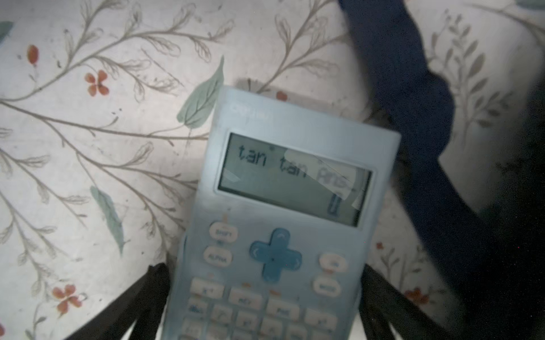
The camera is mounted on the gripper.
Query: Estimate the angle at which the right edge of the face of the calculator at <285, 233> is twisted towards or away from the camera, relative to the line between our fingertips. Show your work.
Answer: Normal (right, down, forward): (0.05, 0.07, -1.00)
Line between the fingertips: (1.00, 0.00, 0.06)
Result: 0 deg
